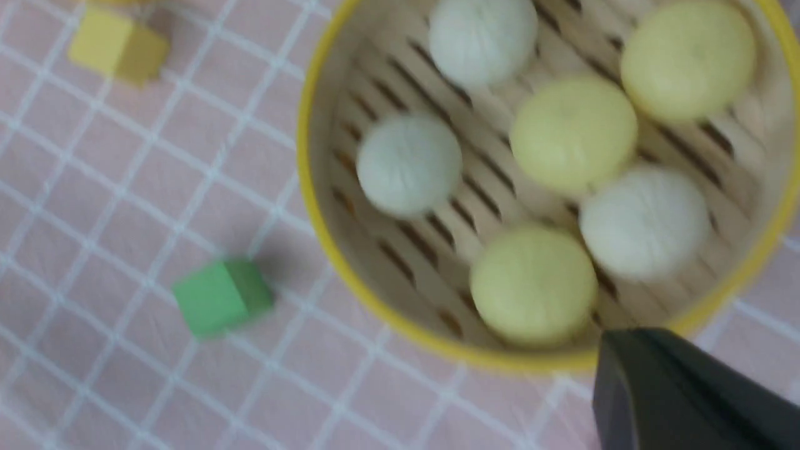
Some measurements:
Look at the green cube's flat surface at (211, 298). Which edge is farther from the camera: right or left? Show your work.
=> Normal (right, down, forward): (-0.20, -0.03, -0.98)
Result: Left.
